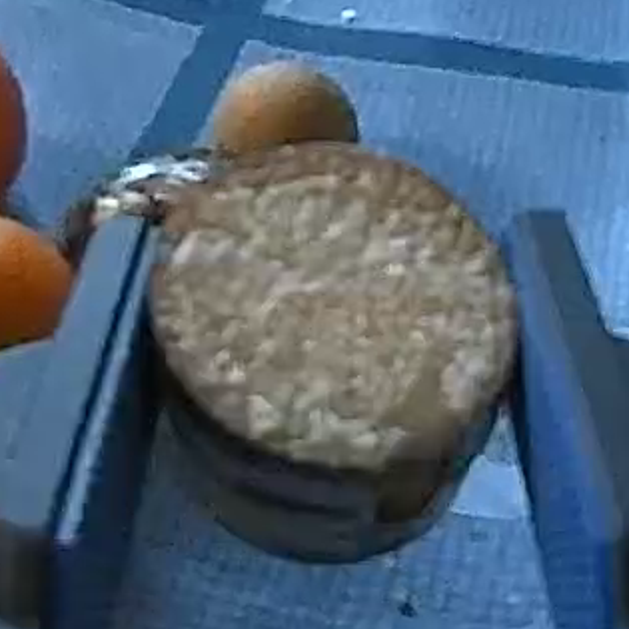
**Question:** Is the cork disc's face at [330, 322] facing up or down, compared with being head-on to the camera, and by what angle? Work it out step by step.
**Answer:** Normal (right, down, forward): [0.08, -0.46, -0.88]
Result: Up by 27 degrees.

